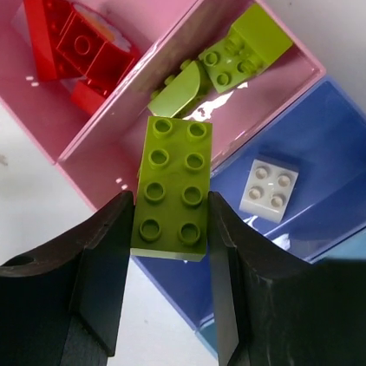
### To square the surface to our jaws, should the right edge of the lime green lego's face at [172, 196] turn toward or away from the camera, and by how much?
Turn it 2 degrees toward the camera

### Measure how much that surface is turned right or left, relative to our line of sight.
0 degrees

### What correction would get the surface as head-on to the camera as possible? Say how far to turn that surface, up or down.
Turn it 17 degrees down

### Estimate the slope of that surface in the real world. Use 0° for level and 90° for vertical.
43 degrees

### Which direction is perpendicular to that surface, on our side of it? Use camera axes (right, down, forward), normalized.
[0.04, -0.33, -0.94]

